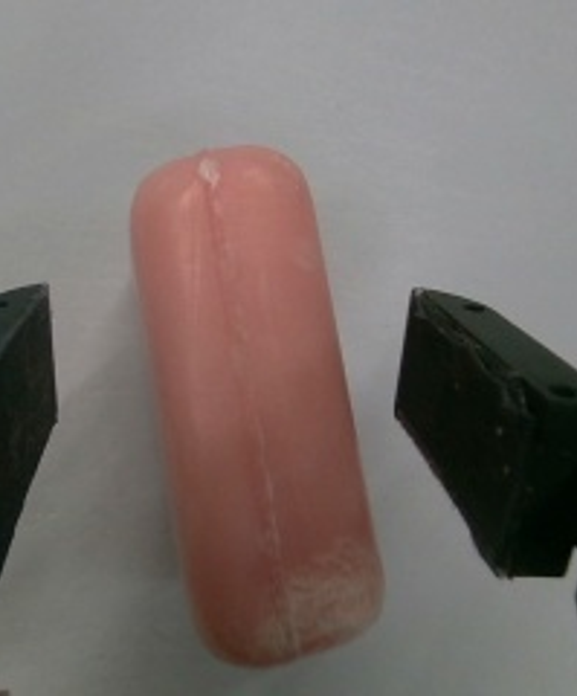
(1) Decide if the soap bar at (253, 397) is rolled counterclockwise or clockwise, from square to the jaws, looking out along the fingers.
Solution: counterclockwise
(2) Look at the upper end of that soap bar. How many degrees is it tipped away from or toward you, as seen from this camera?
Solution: away from me by 1°
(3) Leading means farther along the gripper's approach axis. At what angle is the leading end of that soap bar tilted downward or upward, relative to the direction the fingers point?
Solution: upward by 66°
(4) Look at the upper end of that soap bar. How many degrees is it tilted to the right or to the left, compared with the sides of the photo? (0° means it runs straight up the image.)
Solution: to the left by 10°
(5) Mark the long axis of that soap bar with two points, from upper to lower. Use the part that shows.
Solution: (207, 152) and (301, 660)
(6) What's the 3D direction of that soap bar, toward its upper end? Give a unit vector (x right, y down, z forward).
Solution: x=-0.19, y=-0.98, z=0.09
